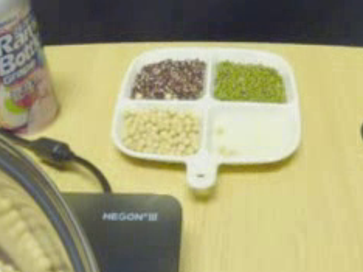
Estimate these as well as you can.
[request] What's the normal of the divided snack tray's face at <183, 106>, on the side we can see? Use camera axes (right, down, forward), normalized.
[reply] x=-0.10, y=-0.71, z=-0.70
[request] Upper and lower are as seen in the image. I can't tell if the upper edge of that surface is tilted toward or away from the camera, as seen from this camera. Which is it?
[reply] away
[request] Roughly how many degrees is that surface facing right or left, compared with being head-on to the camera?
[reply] 8° left
